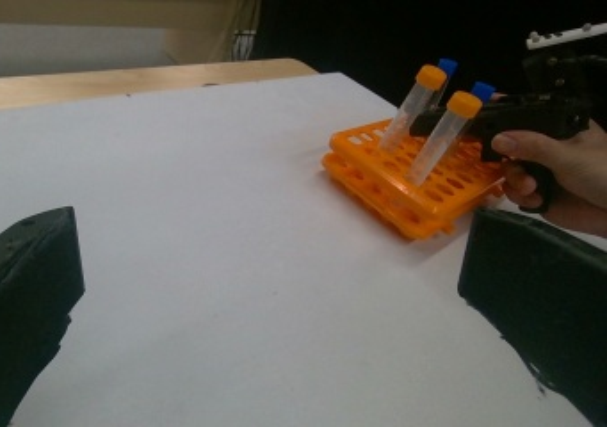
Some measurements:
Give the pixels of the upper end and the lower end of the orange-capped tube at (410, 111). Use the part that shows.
(438, 68) and (384, 149)
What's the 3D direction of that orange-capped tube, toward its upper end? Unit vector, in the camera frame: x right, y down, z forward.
x=0.34, y=-0.63, z=-0.69
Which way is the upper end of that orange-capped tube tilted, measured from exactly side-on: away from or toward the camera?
Toward the camera.
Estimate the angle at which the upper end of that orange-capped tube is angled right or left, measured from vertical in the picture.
33° right.
